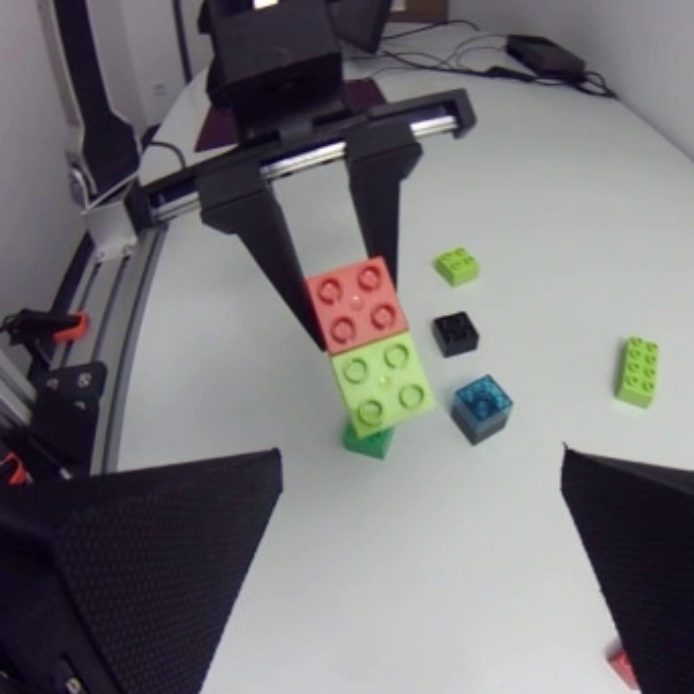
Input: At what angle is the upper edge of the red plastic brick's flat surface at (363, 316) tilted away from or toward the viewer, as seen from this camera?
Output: 18° away
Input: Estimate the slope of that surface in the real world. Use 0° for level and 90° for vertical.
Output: 25°
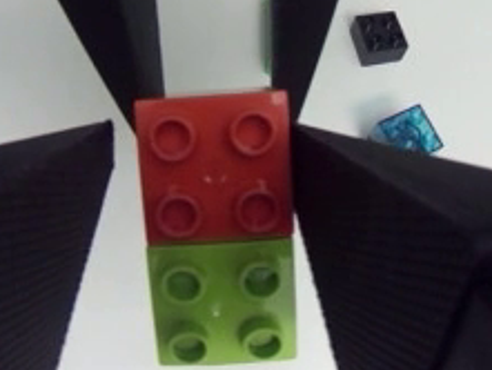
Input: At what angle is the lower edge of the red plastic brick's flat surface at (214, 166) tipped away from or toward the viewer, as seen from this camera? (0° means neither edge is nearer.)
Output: 7° away
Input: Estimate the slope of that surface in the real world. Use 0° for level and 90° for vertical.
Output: 26°
